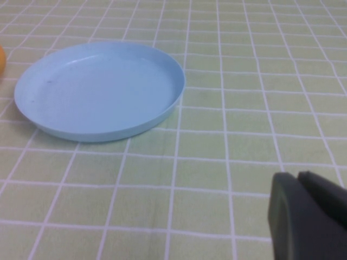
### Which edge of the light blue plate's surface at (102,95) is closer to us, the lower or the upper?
Lower

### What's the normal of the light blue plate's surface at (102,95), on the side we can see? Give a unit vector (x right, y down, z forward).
x=0.02, y=-0.72, z=-0.69

